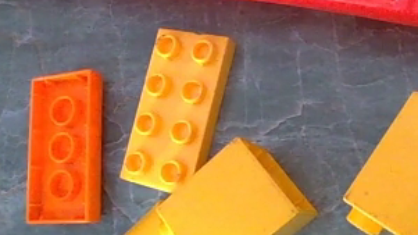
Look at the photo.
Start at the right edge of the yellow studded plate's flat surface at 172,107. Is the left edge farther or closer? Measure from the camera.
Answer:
Farther.
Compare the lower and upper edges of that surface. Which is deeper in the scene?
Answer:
Upper.
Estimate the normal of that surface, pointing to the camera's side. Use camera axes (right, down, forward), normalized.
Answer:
x=-0.35, y=-0.18, z=-0.92
